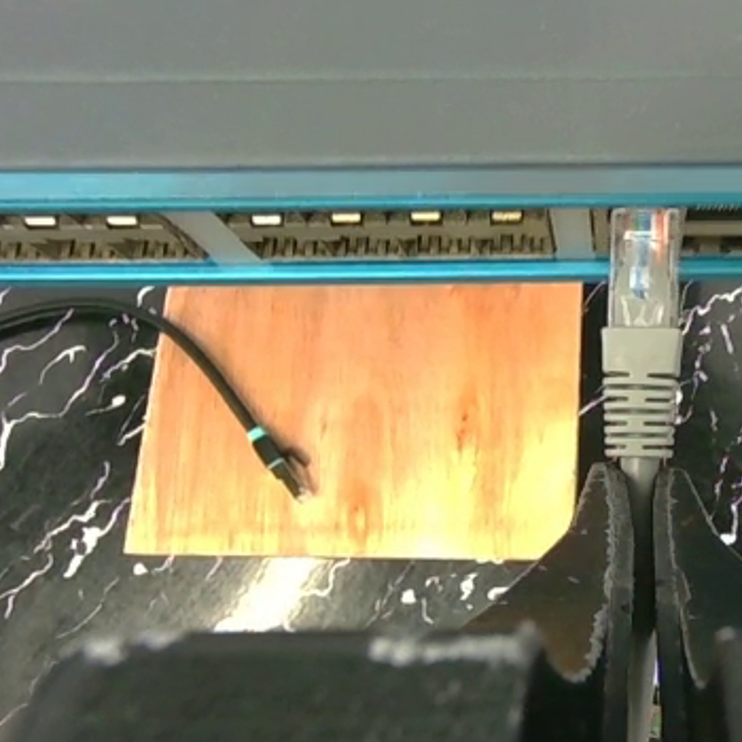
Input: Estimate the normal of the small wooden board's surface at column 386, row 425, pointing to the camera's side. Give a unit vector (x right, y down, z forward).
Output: (-0.26, -0.25, -0.93)
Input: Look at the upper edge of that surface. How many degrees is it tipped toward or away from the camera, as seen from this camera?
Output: 11° away from the camera
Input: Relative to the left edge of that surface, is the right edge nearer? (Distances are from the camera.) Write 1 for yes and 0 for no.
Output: 1
